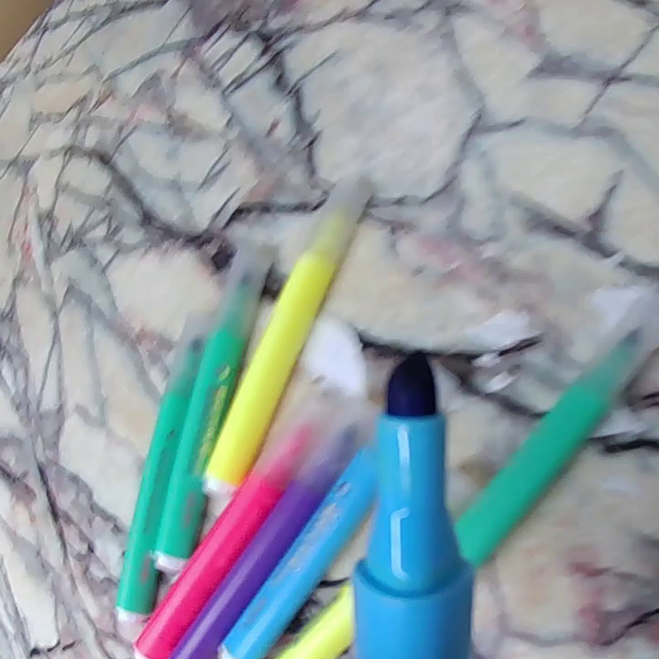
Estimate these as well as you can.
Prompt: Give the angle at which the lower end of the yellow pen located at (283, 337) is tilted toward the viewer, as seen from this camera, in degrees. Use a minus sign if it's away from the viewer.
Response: 10

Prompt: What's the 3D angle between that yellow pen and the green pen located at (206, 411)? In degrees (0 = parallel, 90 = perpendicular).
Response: 8 degrees

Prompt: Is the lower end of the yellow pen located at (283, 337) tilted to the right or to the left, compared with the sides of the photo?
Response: left

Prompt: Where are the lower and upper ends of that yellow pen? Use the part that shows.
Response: (218, 498) and (356, 178)

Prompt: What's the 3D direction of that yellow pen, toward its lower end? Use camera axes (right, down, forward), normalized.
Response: x=-0.38, y=0.90, z=-0.20

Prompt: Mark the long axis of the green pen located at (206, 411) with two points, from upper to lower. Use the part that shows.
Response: (257, 251) and (166, 572)

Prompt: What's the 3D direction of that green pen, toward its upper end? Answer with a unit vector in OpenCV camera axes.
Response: x=0.26, y=-0.93, z=0.27

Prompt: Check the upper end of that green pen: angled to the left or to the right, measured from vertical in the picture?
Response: right

